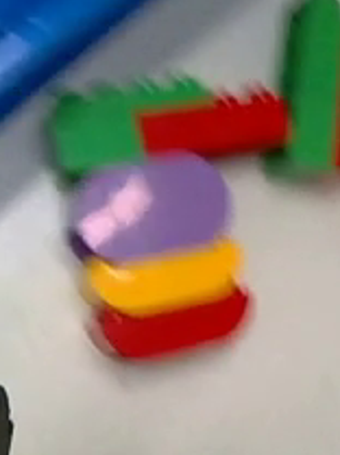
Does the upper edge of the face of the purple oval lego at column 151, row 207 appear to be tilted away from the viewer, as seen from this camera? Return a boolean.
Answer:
true
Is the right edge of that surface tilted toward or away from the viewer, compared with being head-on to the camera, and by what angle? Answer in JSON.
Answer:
{"direction": "away", "degrees": 13}
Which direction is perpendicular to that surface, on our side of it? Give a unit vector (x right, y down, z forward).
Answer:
(0.24, -0.16, -0.96)
